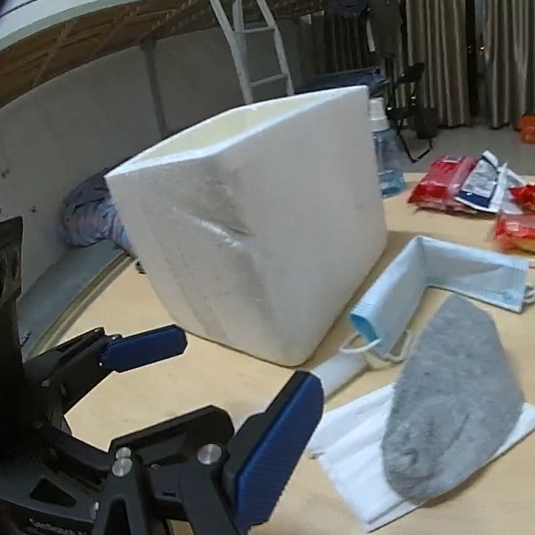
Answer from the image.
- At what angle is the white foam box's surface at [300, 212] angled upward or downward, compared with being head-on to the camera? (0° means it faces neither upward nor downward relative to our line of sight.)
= 4° downward.
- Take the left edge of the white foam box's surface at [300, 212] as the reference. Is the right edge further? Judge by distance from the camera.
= Yes.
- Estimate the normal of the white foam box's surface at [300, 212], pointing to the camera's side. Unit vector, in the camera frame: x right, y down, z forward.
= (0.72, 0.10, -0.69)
